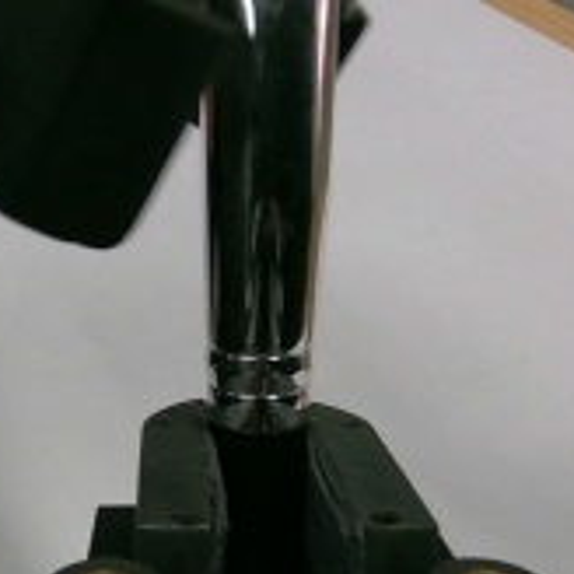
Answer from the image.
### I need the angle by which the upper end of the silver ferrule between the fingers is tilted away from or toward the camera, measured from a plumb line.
19 degrees away

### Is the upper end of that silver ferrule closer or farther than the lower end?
closer

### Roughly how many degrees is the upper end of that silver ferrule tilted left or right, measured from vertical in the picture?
3 degrees right

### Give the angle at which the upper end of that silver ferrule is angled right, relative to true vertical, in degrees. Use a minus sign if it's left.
-6

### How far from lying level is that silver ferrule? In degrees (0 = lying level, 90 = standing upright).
71 degrees

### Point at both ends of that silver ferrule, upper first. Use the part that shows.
column 274, row 0 and column 255, row 430

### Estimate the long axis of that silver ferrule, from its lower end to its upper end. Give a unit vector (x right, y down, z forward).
x=0.05, y=-0.94, z=-0.34

